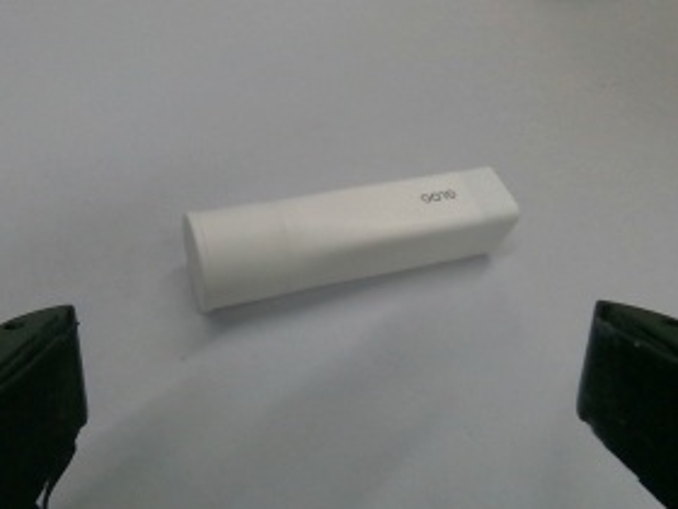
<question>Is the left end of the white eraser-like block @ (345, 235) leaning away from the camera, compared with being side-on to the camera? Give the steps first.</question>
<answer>Ends: left (188, 265); right (516, 204)
Axis, right to left (right, down, forward): (-0.91, 0.18, -0.38)
Result: No</answer>
